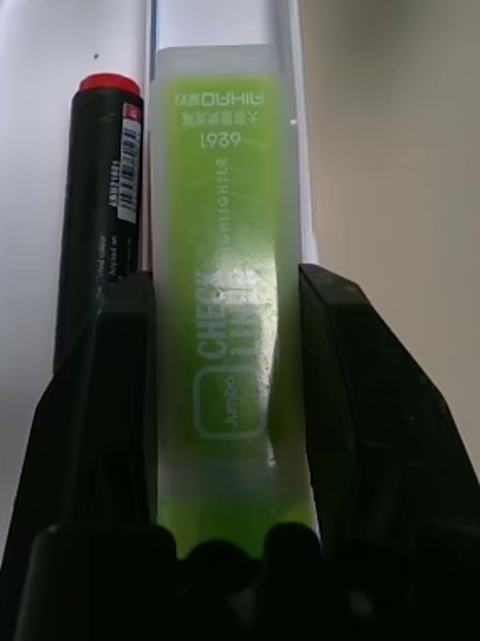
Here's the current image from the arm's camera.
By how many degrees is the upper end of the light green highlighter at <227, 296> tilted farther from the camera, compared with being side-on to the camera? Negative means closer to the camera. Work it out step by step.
Ends: upper <219, 45>; lower <236, 554>
Axis, lower to upper (right, down, forward): [-0.03, -0.99, 0.11]
Result: 10
